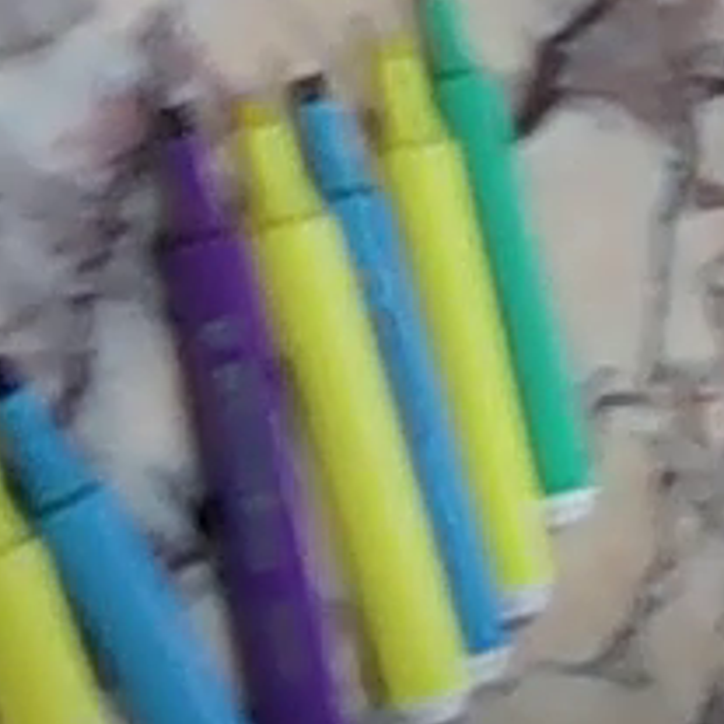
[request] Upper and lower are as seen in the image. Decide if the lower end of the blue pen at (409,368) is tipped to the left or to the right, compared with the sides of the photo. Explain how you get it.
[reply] Ends: lower (498,658); upper (318,77)
Result: To the right
